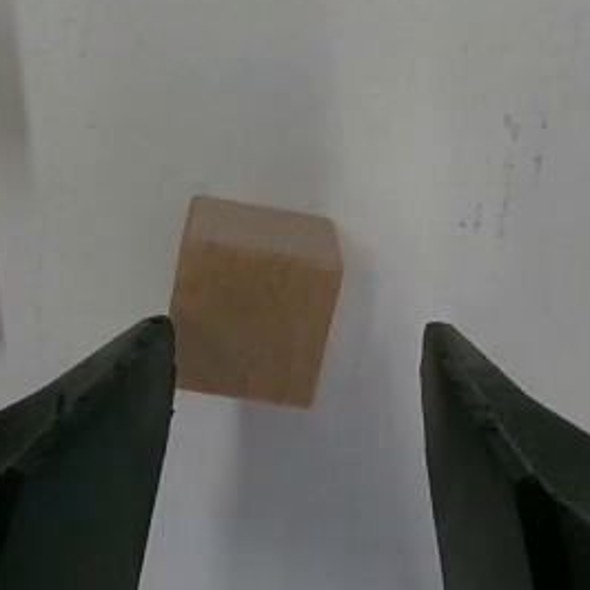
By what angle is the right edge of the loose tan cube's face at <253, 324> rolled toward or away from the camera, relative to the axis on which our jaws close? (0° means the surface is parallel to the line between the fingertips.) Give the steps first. Normal (right, down, forward): [0.03, 0.37, -0.93]
Line between the fingertips: [1.00, 0.00, -0.05]
Result: 4° away
